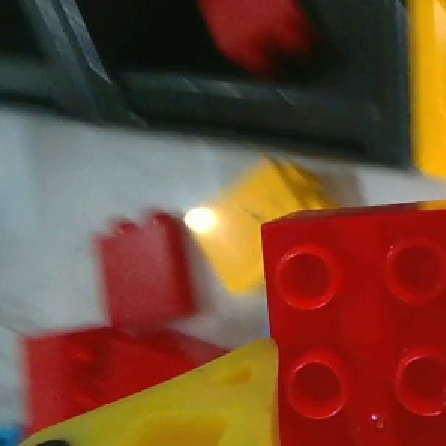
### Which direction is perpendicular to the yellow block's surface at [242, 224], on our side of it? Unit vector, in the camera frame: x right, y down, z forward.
(-0.46, -0.04, -0.89)

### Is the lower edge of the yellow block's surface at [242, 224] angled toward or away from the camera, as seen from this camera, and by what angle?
2 deg toward the camera

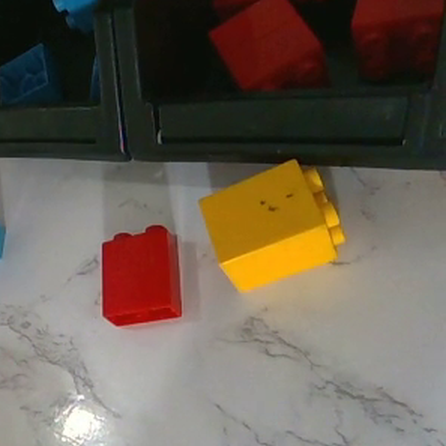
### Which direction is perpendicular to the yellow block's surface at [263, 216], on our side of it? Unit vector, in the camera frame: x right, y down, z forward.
(-0.28, -0.43, -0.86)

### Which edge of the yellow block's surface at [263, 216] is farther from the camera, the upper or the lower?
the upper edge

